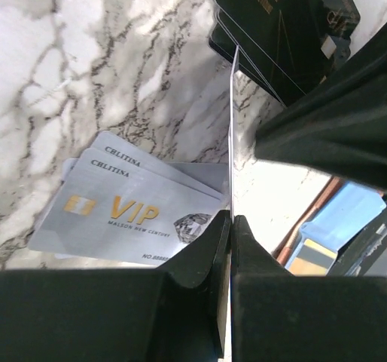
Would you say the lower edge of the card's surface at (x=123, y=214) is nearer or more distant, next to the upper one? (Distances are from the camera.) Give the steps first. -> Normal (right, down, forward): x=0.44, y=0.50, z=-0.75
Result: more distant
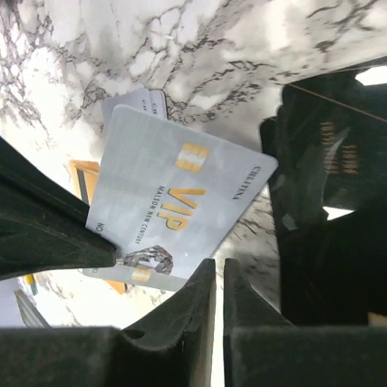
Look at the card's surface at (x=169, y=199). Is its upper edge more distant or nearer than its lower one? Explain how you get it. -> Normal (right, down, forward): x=-0.07, y=0.71, z=-0.70
Result: nearer
